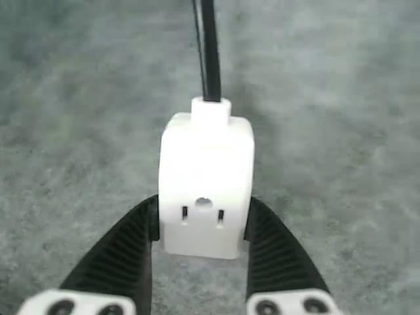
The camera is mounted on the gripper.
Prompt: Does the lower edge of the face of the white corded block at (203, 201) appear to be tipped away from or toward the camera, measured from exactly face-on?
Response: away

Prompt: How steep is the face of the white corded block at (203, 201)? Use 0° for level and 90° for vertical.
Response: 2 deg

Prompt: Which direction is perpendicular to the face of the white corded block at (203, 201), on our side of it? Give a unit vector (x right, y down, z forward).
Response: (0.00, 0.43, -0.90)

